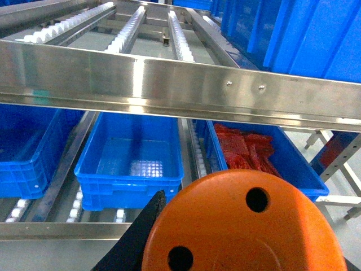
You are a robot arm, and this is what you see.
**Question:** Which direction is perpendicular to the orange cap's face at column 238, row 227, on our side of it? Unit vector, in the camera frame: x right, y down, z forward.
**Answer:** x=-0.08, y=-0.27, z=-0.96

